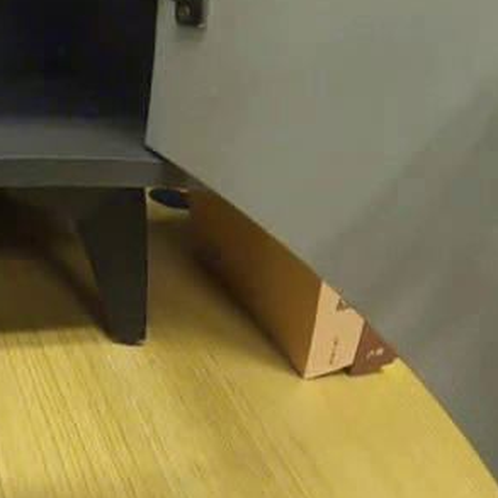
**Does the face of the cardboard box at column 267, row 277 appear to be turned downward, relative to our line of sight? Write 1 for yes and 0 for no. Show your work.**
Normal (right, down, forward): [-0.85, 0.10, -0.52]
Result: 1

